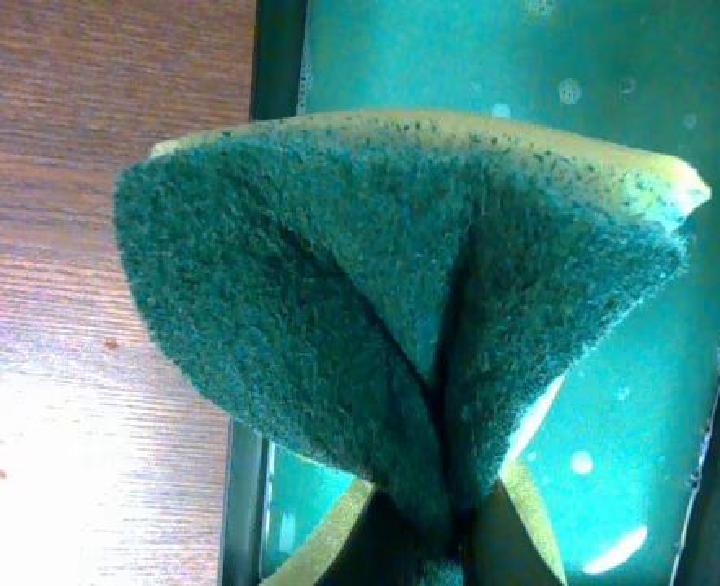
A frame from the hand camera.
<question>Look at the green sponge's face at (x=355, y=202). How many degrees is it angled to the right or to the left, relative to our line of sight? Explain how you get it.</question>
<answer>Normal (right, down, forward): x=-0.16, y=0.28, z=-0.95
Result: 10 degrees left</answer>
